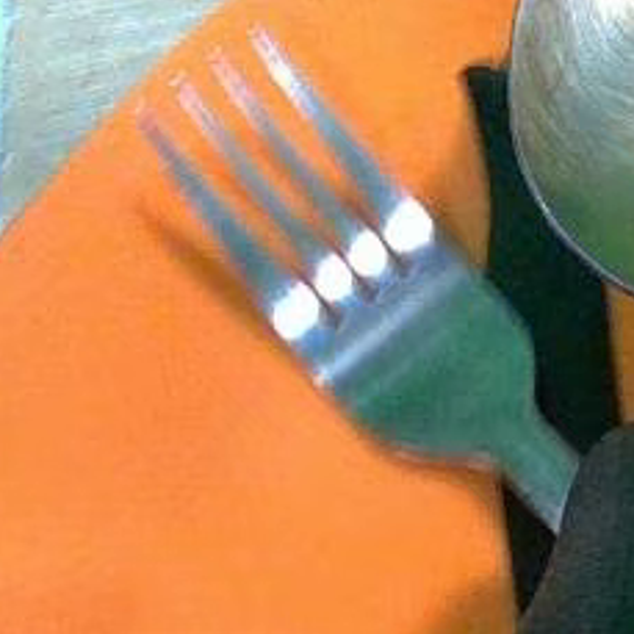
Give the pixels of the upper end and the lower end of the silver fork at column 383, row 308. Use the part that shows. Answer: column 174, row 84 and column 573, row 511
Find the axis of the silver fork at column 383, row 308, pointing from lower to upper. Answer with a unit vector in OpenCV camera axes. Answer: [-0.57, -0.65, 0.50]
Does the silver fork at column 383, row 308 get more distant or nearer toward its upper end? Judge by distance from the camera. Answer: more distant
